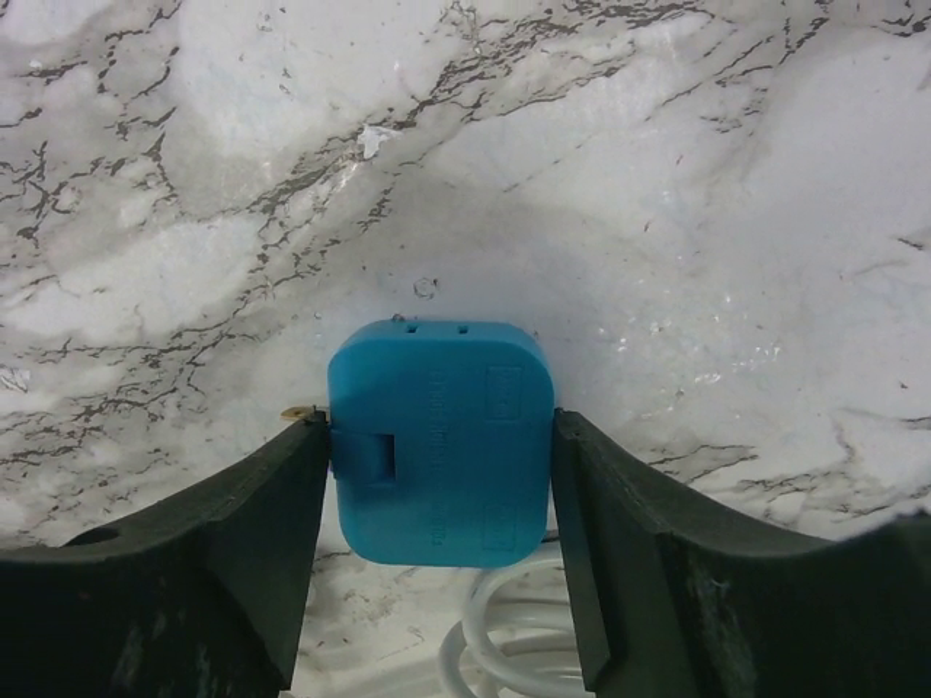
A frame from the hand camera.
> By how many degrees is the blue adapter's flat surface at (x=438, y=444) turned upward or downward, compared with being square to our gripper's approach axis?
33° up.
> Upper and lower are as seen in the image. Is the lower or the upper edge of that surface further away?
Lower.
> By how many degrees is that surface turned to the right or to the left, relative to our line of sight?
7° left.
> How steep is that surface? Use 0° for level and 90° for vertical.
2°.
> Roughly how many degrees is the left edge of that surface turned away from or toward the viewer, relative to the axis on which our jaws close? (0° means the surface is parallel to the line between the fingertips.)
3° away.
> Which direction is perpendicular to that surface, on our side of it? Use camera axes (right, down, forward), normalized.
x=-0.07, y=0.29, z=-0.96
